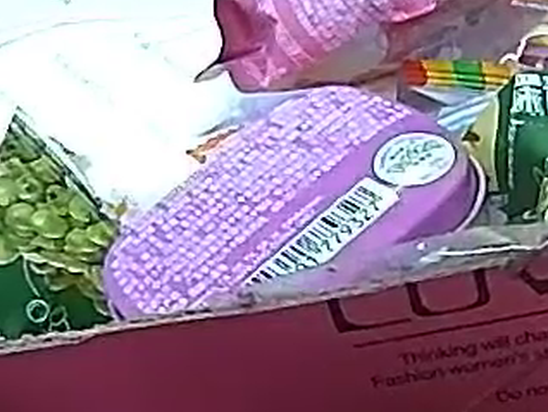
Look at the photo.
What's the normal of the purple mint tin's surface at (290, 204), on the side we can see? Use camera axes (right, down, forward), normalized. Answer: [-0.36, -0.69, -0.63]
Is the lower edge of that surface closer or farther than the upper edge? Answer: Closer
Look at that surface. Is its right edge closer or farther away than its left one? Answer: Closer
